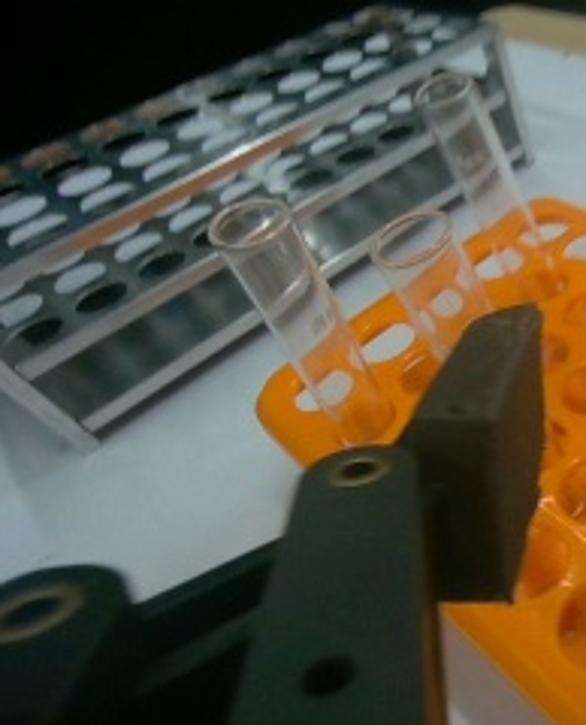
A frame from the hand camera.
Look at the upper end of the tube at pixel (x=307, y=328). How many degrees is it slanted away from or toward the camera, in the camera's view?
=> 42 degrees toward the camera.
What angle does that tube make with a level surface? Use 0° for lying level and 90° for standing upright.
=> 82 degrees.
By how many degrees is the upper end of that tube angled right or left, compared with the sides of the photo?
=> 30 degrees left.
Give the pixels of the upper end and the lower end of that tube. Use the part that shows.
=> (x=235, y=203) and (x=373, y=440)
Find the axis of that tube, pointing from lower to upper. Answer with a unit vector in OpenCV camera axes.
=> [-0.37, -0.64, -0.68]
